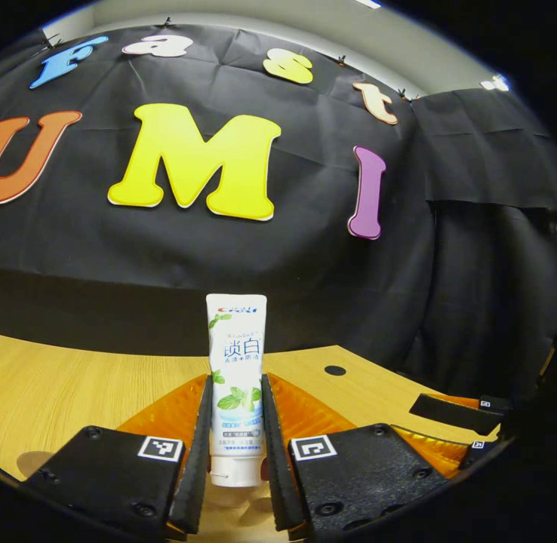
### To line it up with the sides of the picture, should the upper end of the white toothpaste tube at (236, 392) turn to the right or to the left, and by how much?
turn it 1° left

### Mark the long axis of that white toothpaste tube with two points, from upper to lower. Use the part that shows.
(237, 294) and (235, 487)

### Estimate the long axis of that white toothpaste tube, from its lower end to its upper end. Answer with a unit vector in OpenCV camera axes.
(-0.09, -0.78, 0.62)

